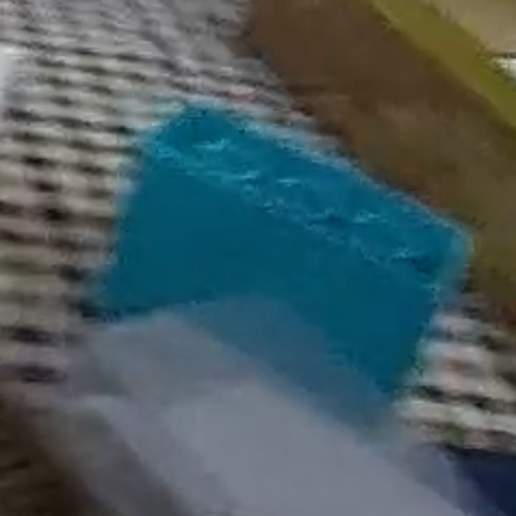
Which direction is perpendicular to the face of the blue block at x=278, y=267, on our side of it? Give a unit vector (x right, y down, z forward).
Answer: [-0.25, 0.32, -0.91]
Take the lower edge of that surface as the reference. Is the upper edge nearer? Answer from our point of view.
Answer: Yes.
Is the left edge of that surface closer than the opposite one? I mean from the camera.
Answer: No.
